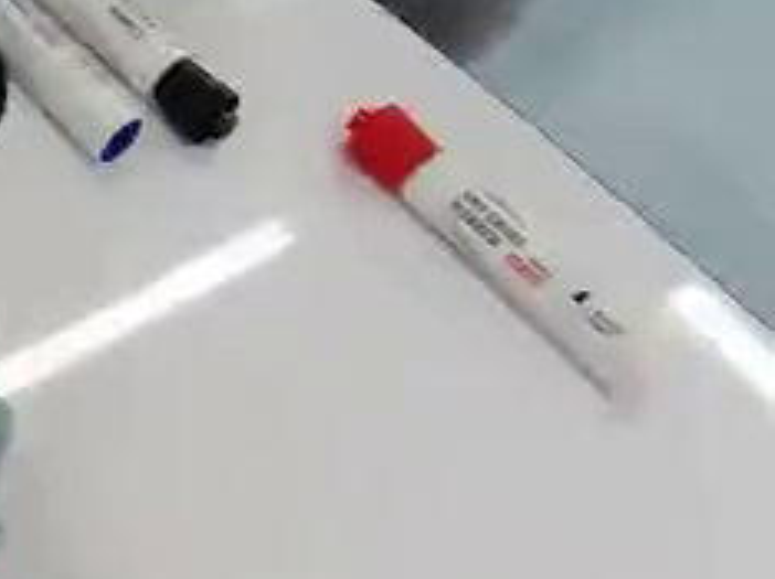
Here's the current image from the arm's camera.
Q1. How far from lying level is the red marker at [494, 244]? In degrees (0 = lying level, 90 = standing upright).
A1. 1 degree

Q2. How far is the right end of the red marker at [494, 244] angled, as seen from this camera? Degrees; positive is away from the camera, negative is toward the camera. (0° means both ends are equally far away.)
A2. -7

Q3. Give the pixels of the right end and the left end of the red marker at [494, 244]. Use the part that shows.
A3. [641, 390] and [356, 113]

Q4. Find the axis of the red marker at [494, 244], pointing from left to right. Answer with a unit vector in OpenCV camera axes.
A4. x=0.63, y=0.76, z=-0.13

